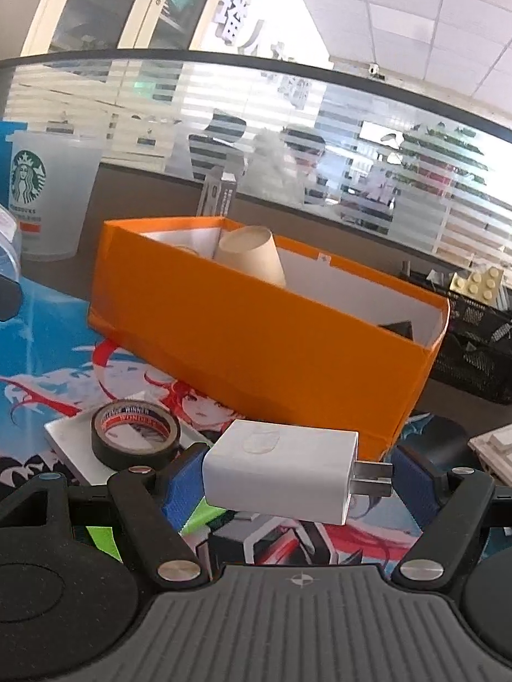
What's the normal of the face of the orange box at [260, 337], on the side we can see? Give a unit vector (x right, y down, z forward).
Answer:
x=-0.48, y=0.24, z=-0.85
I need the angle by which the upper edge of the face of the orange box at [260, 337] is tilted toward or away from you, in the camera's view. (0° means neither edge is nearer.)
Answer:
toward me by 15°
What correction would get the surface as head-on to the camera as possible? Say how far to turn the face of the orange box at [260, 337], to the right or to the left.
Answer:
turn it to the right by 29°
